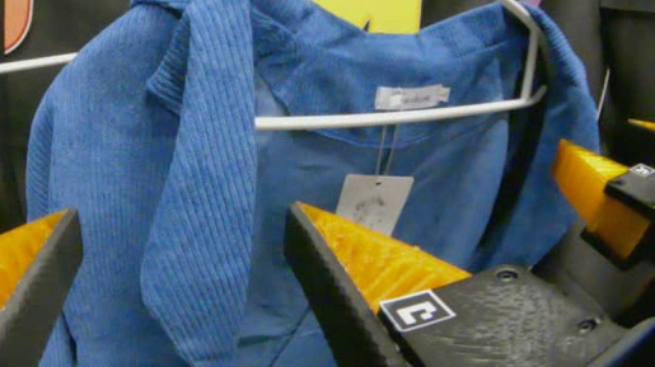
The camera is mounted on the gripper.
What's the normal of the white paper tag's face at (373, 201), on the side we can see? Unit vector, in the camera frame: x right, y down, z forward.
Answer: [0.15, 0.56, -0.82]
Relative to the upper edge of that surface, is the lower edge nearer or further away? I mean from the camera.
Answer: further away
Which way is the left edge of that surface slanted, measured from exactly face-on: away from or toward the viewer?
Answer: toward
